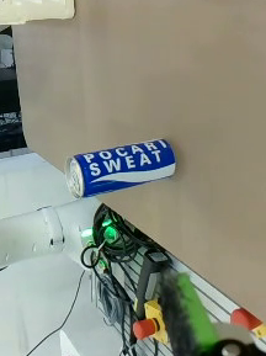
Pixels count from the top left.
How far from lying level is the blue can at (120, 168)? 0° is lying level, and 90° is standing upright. 87 degrees
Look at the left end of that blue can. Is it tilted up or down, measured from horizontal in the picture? down
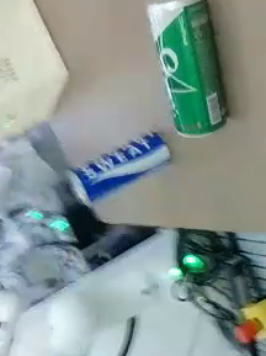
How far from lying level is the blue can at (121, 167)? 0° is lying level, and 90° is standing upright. 87 degrees
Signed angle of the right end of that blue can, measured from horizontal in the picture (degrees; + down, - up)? -26
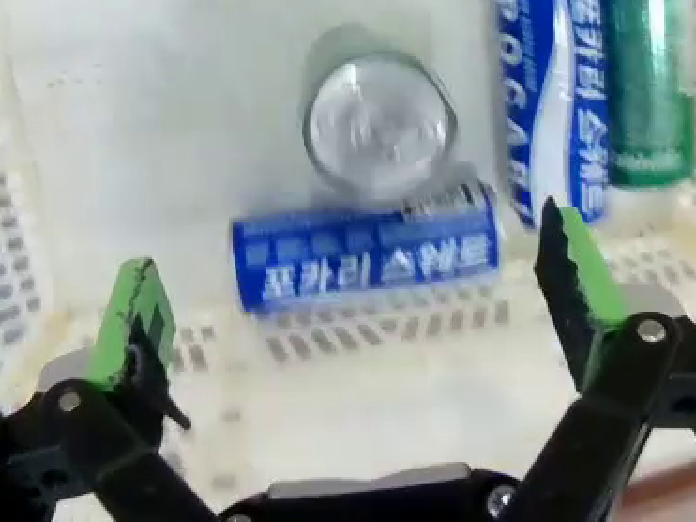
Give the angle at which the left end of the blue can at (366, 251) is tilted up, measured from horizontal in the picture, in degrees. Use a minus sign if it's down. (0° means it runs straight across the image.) -8
